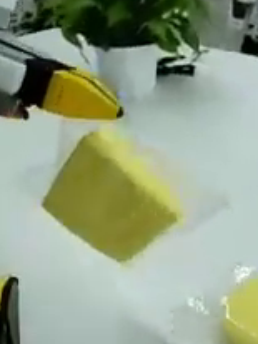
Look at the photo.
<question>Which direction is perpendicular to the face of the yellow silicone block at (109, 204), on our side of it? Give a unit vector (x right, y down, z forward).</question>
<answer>[-0.23, 0.28, -0.93]</answer>
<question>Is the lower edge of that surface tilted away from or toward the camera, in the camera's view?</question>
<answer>Away</answer>
